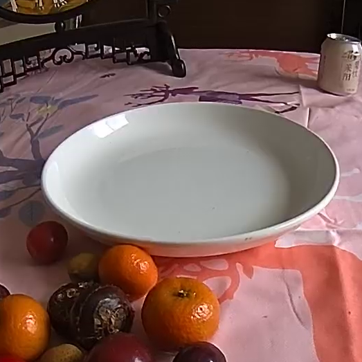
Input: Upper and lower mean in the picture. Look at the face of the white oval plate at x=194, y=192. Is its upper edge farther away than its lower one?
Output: Yep.
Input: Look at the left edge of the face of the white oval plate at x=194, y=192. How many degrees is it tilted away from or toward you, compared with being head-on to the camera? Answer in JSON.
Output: {"direction": "away", "degrees": 2}
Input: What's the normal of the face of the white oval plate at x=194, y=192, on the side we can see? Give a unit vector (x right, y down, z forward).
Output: x=-0.04, y=-0.85, z=-0.52
